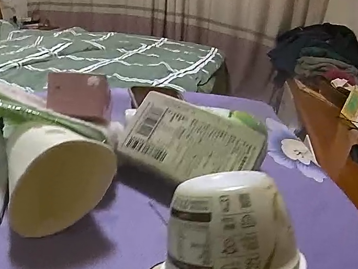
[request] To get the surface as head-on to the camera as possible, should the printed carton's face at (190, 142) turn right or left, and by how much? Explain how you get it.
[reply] Normal (right, down, forward): [-0.15, -0.52, -0.84]
Result: Turn it 7 degrees right.
